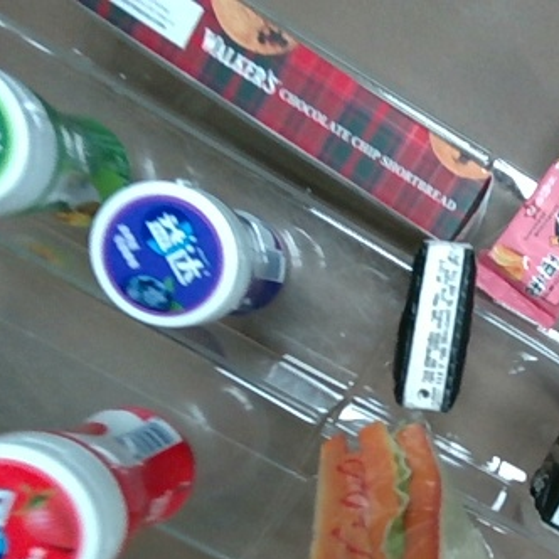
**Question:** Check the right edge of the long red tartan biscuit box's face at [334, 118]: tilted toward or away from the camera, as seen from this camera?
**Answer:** toward

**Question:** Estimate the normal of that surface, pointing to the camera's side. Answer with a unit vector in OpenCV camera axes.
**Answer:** x=-0.26, y=0.01, z=-0.97

